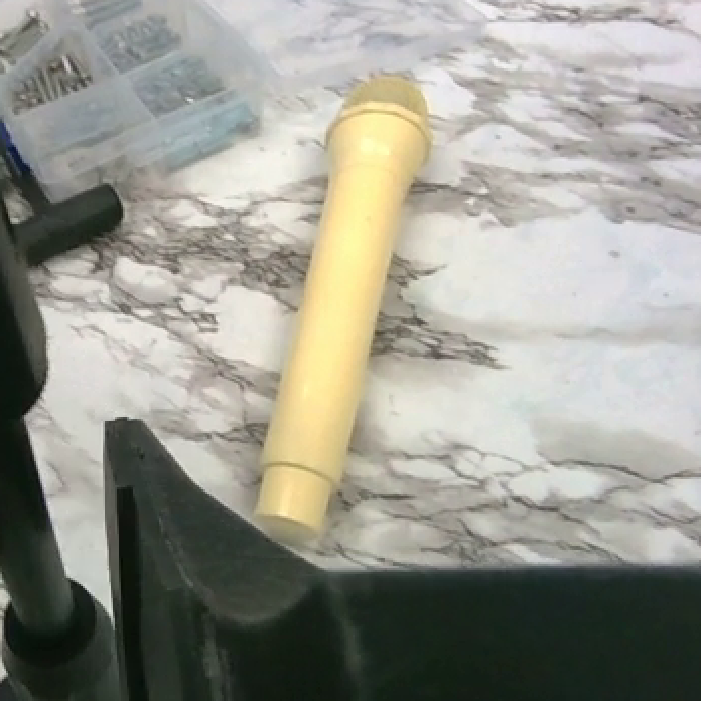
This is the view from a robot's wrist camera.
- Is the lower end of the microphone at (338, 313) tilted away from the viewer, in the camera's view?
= No
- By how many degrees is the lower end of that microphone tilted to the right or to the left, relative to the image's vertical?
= 14° to the left
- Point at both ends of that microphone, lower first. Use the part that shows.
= (283, 538) and (395, 76)
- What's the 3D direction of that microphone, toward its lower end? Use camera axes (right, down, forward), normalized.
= (-0.19, 0.84, -0.50)
